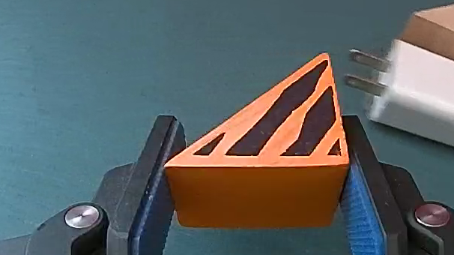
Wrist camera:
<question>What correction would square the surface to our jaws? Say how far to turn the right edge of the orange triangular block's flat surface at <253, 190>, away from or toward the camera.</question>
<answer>Turn it toward the camera by 1°</answer>
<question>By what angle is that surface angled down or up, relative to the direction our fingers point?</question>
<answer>Down by 15°</answer>
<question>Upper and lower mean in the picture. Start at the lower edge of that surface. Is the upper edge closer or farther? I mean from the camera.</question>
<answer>Closer</answer>
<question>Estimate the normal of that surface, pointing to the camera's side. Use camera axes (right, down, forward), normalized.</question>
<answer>(-0.03, 0.71, -0.70)</answer>
